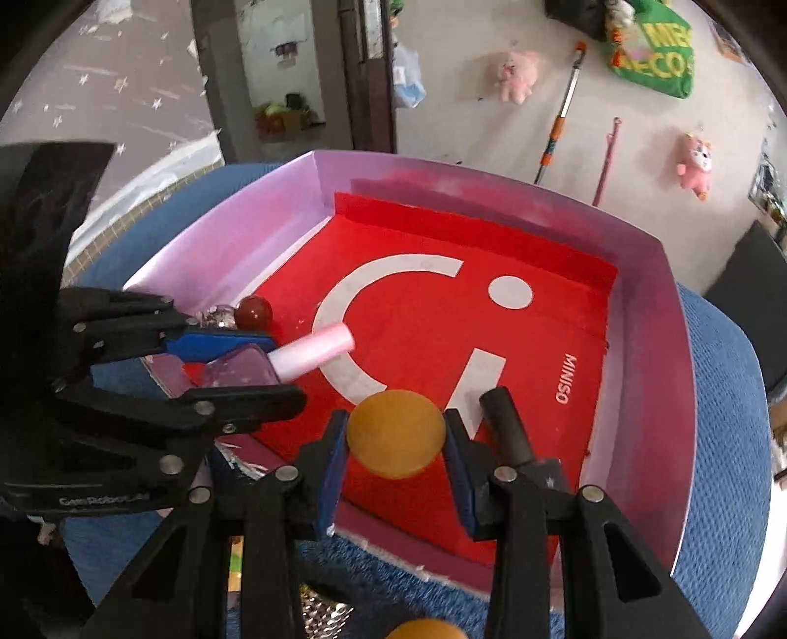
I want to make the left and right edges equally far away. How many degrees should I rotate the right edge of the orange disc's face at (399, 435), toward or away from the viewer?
Turn it away from the viewer by 5°
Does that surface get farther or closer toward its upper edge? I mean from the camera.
Farther
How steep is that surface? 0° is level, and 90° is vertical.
2°
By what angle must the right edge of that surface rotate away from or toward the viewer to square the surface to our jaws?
Turn it away from the viewer by 5°
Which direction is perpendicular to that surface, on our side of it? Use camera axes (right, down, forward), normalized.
x=-0.09, y=-0.66, z=-0.74
